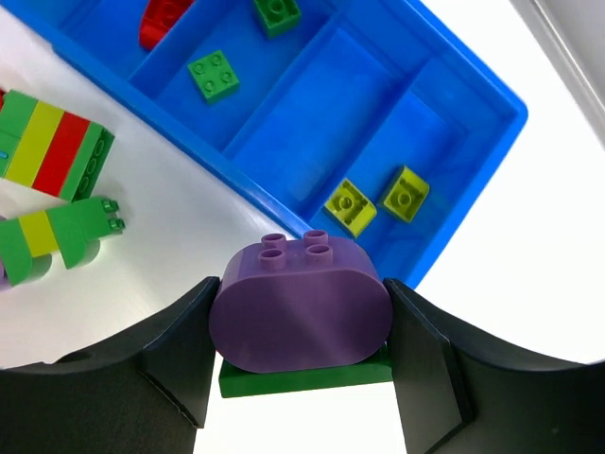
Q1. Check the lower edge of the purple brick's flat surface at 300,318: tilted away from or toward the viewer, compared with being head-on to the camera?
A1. away from the viewer

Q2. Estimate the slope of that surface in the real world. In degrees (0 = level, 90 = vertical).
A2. 18 degrees

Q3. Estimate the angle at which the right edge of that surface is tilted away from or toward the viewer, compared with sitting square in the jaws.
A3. away from the viewer by 2 degrees

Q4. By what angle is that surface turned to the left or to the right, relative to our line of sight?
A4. to the right by 1 degree

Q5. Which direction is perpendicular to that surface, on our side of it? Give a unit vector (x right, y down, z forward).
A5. x=0.02, y=0.27, z=-0.96

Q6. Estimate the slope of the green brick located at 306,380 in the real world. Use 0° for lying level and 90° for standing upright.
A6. 14 degrees

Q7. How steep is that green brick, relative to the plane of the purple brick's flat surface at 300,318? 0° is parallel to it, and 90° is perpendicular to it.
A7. 2 degrees

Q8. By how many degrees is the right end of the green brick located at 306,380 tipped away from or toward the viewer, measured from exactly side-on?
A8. toward the viewer by 4 degrees

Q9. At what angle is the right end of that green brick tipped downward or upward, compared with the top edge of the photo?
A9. upward by 4 degrees

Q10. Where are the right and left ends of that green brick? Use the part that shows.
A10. 392,373 and 219,387

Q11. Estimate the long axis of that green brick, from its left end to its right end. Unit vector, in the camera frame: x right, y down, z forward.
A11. x=1.00, y=-0.09, z=-0.04

